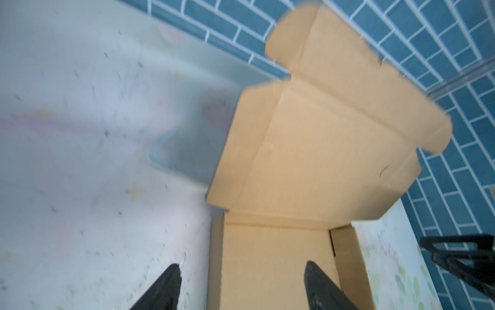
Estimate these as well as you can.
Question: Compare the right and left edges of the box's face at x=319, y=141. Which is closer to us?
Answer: Left

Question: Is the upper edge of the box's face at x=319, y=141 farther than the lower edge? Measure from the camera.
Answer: No

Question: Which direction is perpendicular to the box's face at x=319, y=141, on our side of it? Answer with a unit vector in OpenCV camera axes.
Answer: [0.32, 0.49, -0.81]

